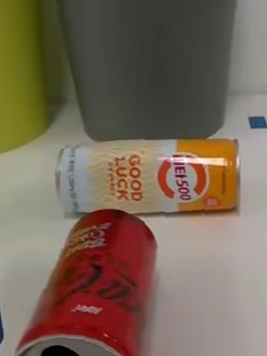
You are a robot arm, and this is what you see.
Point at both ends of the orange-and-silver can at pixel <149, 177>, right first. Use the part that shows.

<239, 179> and <56, 175>

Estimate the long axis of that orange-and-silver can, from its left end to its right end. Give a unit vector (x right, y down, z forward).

(0.99, 0.02, -0.14)

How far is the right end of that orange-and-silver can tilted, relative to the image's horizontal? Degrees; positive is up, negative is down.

-1

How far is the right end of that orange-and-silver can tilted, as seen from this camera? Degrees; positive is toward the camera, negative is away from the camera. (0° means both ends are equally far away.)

7

